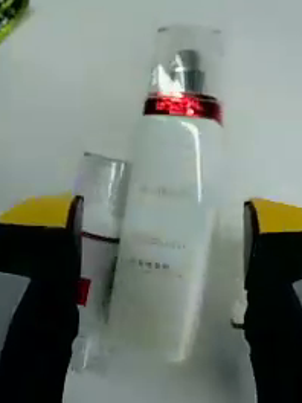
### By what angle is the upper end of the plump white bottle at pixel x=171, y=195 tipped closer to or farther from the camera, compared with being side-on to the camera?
0°

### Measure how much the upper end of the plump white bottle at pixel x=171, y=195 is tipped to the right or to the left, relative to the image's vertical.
8° to the right

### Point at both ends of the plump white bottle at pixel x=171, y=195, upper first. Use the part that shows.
x=190, y=26 and x=145, y=358

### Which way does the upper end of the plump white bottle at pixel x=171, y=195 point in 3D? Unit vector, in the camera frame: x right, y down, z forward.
[0.14, -0.99, -0.02]

